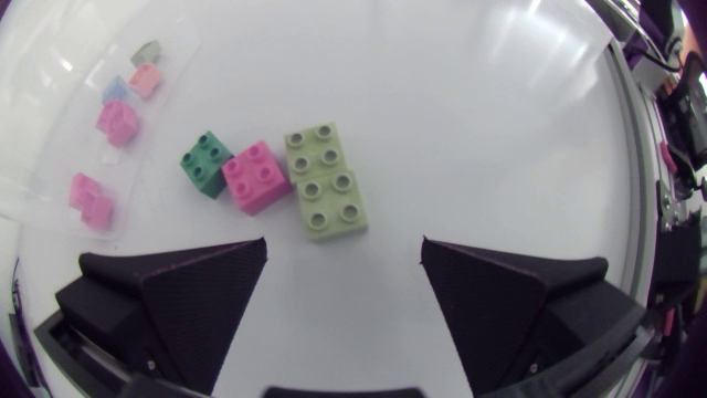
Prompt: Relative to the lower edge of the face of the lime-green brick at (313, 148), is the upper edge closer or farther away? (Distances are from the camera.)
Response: farther away

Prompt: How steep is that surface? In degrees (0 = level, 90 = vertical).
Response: 1 degree

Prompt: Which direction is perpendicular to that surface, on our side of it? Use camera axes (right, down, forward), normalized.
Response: (-0.03, -0.27, -0.96)

